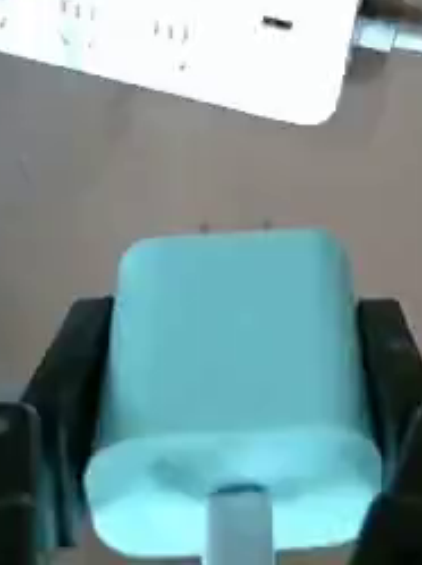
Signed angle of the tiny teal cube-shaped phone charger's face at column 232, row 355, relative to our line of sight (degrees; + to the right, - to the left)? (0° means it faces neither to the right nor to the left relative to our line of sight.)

-5

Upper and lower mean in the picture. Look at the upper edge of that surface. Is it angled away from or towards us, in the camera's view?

away from us

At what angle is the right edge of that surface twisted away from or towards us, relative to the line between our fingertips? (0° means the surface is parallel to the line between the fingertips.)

towards us by 1 degree

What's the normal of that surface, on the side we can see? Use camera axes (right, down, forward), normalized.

[-0.09, -0.67, -0.74]

